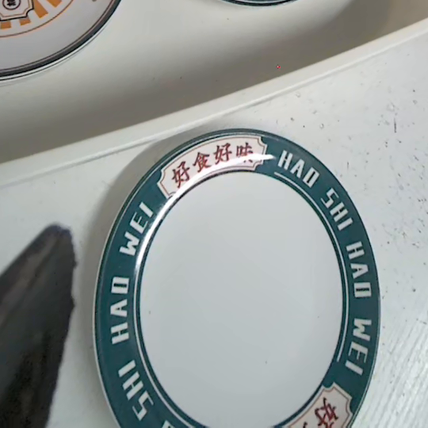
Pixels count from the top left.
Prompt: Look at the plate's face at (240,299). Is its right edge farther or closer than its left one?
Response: farther

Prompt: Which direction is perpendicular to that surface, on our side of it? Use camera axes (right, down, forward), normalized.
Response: [0.22, -0.17, -0.96]

